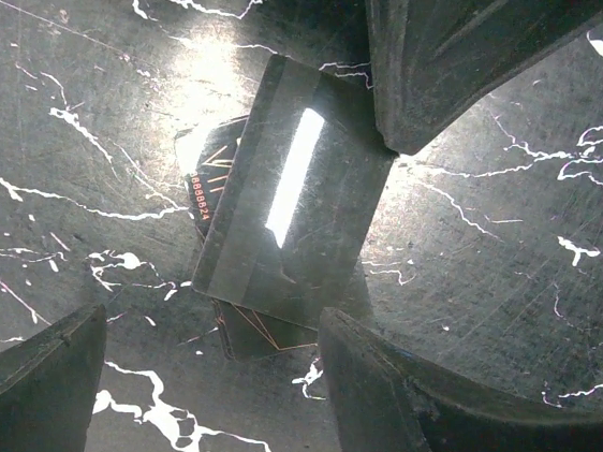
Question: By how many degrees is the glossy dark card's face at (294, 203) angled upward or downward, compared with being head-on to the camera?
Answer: 1 degree downward.

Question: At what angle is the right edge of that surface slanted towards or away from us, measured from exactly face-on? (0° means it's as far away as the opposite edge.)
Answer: 9 degrees away from us.

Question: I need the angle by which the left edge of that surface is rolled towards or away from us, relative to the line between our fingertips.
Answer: 1 degree away from us.

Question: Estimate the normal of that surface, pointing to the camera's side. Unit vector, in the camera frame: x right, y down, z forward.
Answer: (0.16, 0.07, -0.98)

